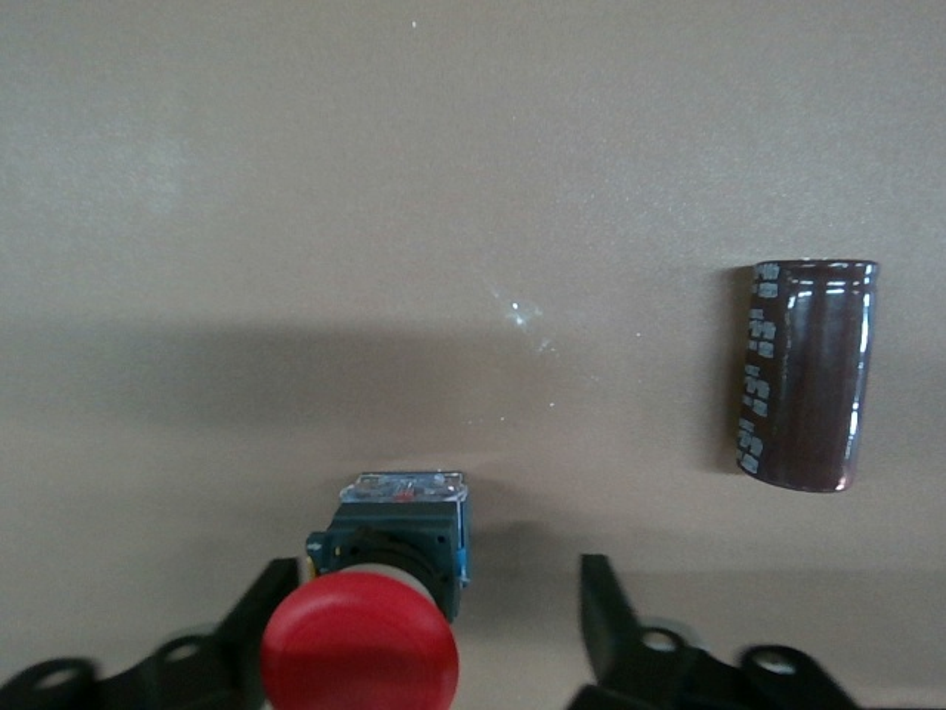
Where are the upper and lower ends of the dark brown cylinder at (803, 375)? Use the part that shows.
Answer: (817, 259) and (788, 489)
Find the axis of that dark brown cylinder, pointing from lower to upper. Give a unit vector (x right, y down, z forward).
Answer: x=0.02, y=-0.98, z=-0.17
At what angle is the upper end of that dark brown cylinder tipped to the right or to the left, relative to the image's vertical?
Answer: right by 7°
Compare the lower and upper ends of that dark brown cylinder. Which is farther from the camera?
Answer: lower
